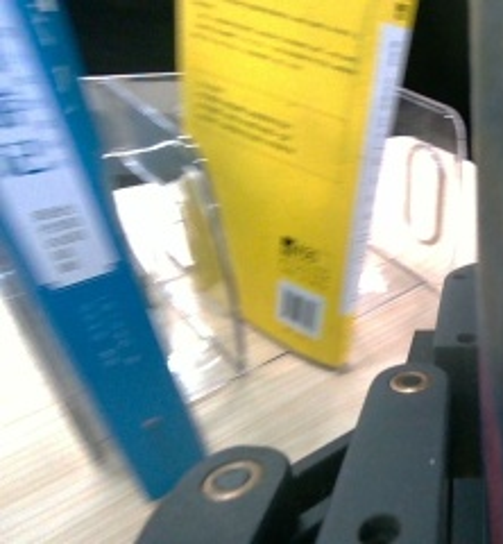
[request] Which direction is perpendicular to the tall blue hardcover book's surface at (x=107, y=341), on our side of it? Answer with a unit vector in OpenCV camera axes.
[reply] x=0.28, y=0.48, z=-0.83
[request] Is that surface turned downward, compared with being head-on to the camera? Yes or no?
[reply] yes
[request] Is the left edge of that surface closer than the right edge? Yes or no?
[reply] yes
